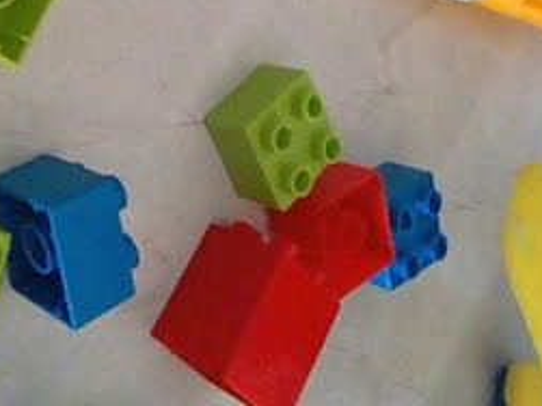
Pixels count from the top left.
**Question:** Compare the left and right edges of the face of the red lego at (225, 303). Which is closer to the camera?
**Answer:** Right.

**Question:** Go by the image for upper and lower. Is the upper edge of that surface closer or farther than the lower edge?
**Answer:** Farther.

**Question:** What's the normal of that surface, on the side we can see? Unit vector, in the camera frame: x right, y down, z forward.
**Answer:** (-0.50, -0.45, -0.74)

